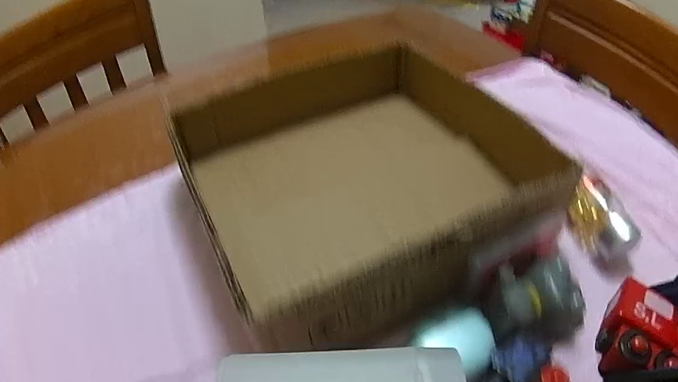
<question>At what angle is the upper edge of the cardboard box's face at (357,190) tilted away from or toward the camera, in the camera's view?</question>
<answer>49 degrees away.</answer>
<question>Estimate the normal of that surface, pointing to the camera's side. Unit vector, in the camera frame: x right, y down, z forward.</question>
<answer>[-0.06, -0.76, -0.65]</answer>
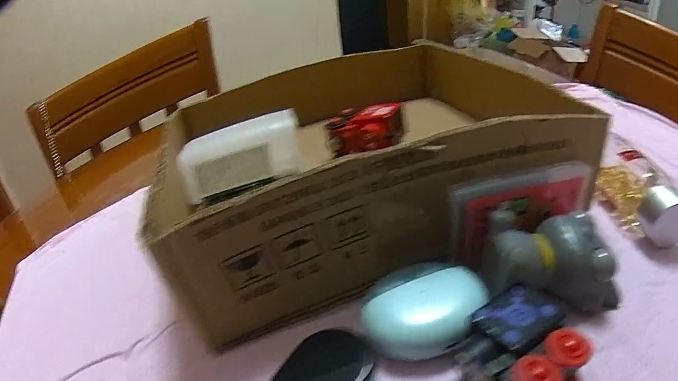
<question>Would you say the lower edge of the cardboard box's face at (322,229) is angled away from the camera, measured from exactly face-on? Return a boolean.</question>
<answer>True</answer>
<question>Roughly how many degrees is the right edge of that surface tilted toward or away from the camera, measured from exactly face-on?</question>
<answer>20 degrees away.</answer>
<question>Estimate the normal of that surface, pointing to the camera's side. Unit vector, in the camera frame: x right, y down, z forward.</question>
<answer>[0.31, 0.42, -0.85]</answer>
